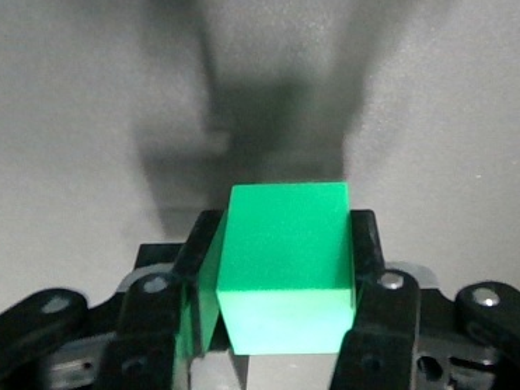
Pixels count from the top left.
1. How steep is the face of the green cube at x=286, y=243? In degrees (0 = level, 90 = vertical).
89°
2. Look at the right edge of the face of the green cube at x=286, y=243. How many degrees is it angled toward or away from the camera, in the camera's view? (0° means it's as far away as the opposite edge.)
4° toward the camera
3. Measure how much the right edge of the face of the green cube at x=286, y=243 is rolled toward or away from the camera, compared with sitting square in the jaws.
0°
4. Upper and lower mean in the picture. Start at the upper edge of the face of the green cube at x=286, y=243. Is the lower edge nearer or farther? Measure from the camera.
nearer
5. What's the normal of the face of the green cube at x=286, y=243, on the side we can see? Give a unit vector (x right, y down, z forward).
x=-0.09, y=-0.62, z=-0.78
